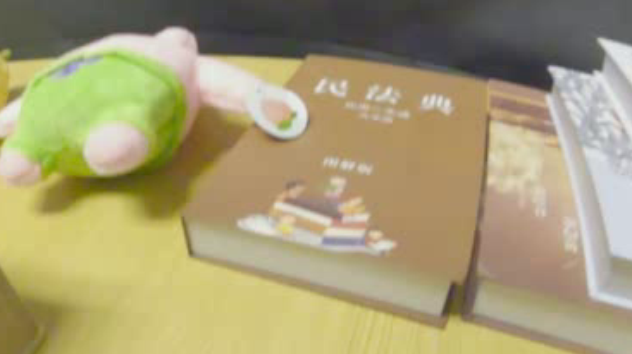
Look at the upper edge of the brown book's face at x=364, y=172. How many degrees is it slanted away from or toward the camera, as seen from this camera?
54 degrees away
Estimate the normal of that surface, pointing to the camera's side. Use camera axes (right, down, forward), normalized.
(-0.01, -0.81, -0.59)
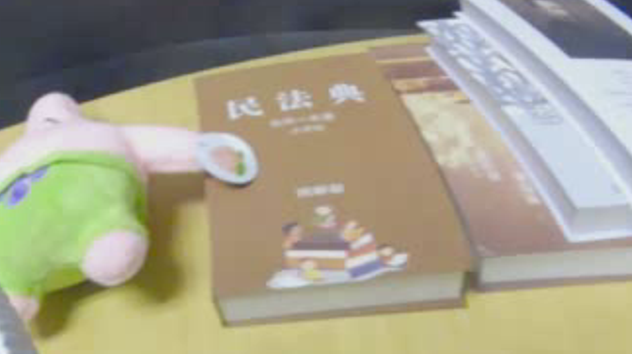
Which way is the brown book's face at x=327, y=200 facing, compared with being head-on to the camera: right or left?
left
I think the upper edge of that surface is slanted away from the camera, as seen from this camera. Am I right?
yes
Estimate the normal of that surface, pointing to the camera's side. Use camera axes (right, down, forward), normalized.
(-0.14, -0.72, -0.68)
